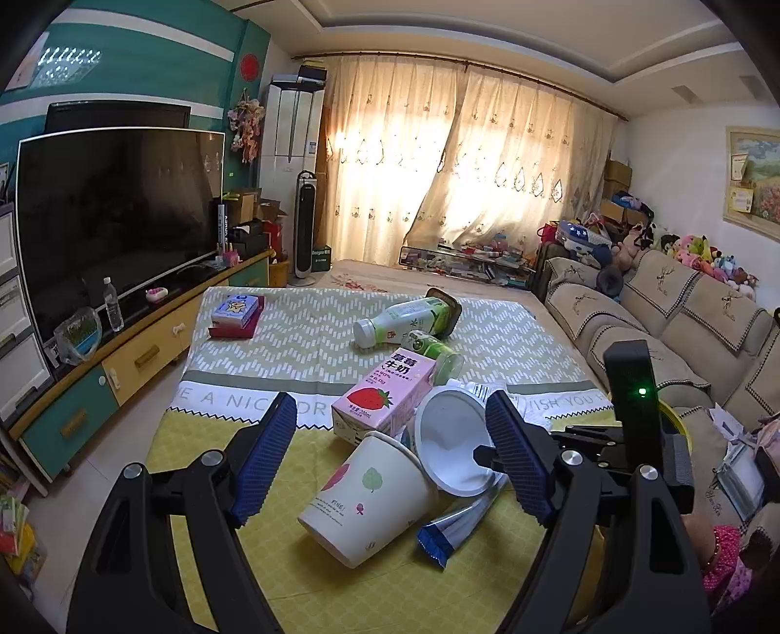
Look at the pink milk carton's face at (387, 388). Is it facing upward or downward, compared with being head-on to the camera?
Up
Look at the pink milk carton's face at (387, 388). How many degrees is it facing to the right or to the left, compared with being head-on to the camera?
6 degrees right
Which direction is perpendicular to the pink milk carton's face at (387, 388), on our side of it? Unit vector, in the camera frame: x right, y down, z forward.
(0.07, -0.89, -0.45)
